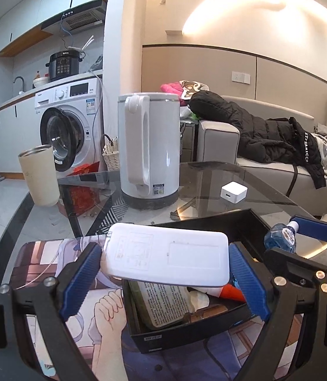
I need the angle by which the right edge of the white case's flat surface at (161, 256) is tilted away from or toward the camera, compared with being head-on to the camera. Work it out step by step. Normal (right, down, forward): (0.02, -0.60, -0.80)
Result: Away from the camera by 1°.
